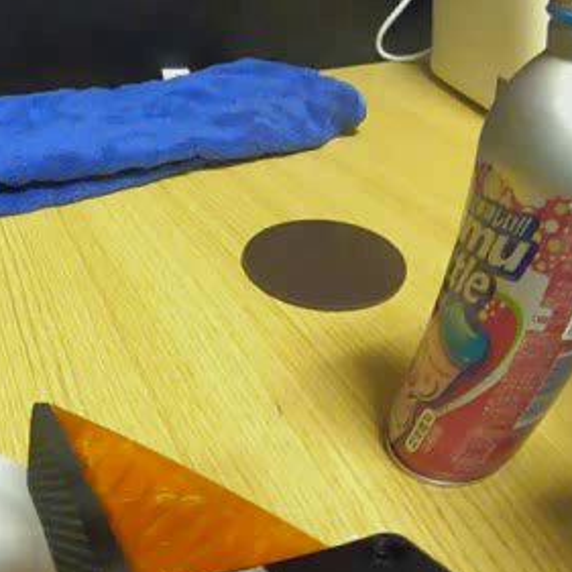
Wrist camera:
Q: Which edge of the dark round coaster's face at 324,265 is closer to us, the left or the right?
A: left
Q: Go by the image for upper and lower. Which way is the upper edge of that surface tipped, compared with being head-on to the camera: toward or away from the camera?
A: away
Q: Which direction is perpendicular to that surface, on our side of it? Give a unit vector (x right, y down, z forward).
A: x=0.11, y=-0.78, z=-0.62
